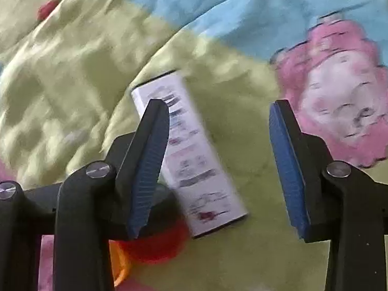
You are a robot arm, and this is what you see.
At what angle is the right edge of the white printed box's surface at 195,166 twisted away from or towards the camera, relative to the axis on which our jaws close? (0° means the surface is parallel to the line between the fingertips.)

3° towards the camera

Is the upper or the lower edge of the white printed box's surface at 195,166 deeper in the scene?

The upper edge

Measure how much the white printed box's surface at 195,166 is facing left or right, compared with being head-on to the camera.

7° left

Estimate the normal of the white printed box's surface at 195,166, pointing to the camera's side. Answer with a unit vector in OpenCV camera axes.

[-0.12, -0.22, -0.97]

